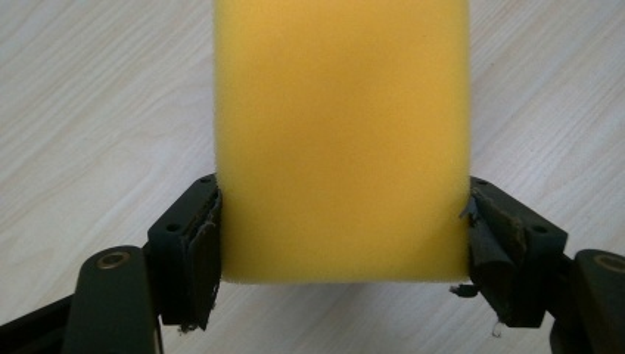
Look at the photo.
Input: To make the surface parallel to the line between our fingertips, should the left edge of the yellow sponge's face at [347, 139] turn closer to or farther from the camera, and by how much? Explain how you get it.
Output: Normal (right, down, forward): x=-0.03, y=0.02, z=-1.00
Line between the fingertips: x=1.00, y=0.00, z=0.00
Result: Turn it 2° closer to the camera.
